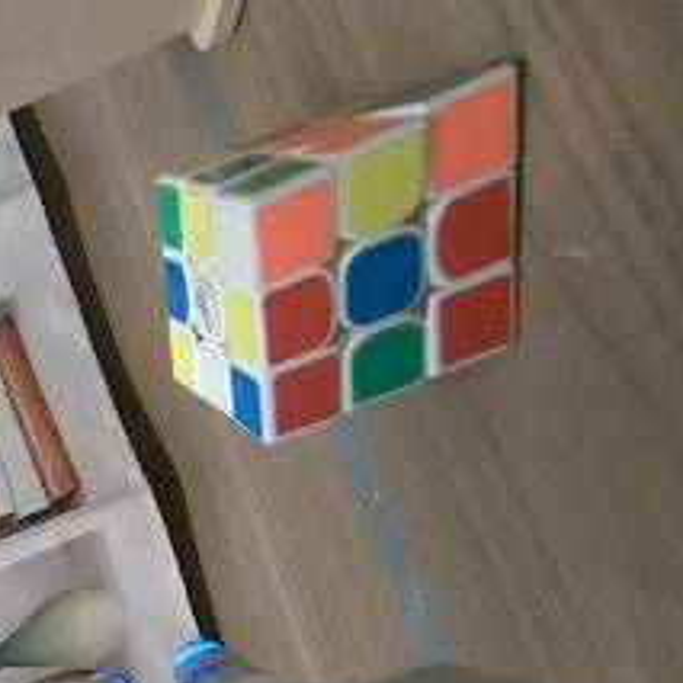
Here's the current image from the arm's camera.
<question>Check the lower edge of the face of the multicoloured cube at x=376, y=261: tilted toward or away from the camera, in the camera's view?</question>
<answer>away</answer>
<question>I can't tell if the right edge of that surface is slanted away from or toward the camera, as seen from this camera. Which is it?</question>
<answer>away</answer>
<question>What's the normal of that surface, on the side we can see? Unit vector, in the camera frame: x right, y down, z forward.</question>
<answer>x=0.53, y=0.21, z=-0.82</answer>
